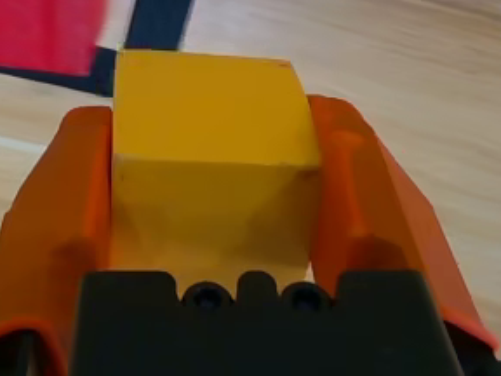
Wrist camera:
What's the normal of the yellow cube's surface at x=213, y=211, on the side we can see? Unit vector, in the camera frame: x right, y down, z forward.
[0.12, 0.63, -0.77]
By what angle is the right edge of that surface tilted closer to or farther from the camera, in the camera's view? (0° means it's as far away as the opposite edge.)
Farther by 6°
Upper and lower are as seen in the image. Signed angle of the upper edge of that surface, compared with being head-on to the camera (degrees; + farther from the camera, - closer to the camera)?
-41
